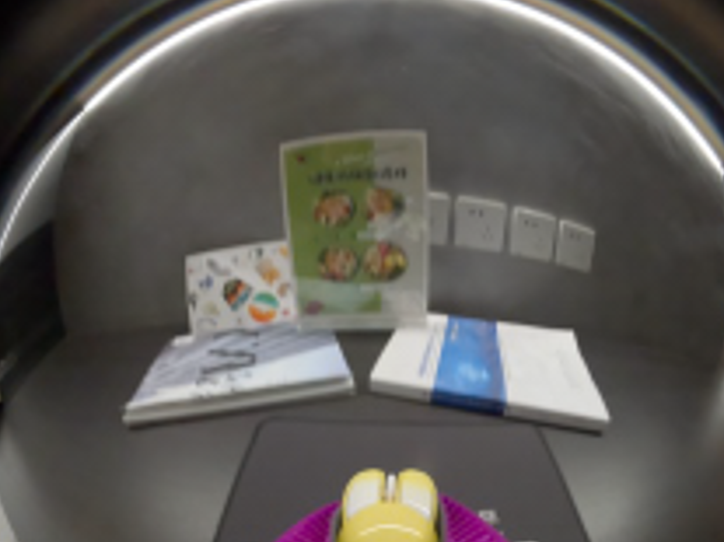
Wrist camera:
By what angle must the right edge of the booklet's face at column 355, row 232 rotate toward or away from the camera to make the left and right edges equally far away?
turn it away from the camera by 7°

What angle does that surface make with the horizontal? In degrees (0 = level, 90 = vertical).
90°

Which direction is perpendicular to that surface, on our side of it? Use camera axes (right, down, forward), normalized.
x=-0.10, y=0.21, z=-0.97

